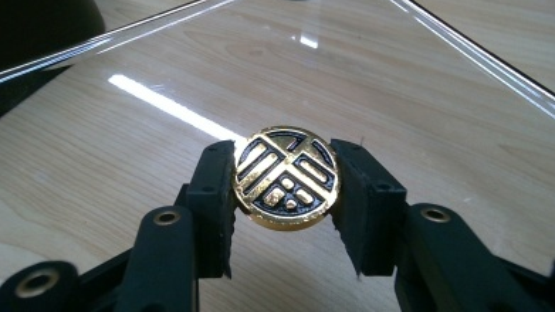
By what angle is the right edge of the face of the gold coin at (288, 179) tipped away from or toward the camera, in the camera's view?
0 deg
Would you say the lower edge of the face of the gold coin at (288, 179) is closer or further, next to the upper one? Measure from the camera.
closer
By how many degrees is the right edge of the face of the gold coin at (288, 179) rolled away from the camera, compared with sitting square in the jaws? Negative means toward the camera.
-6
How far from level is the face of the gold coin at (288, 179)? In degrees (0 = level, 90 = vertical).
6 deg
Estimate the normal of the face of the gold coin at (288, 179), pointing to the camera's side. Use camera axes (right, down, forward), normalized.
[-0.03, -0.48, -0.88]
